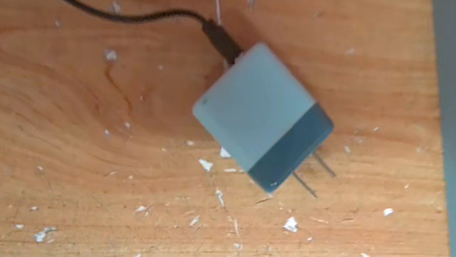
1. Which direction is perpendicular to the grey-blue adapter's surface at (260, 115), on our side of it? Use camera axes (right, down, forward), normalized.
(-0.08, -0.09, -0.99)
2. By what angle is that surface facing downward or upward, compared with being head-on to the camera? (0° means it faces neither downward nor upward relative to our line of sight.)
Up by 7 deg
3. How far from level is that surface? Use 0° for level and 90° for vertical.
4 deg
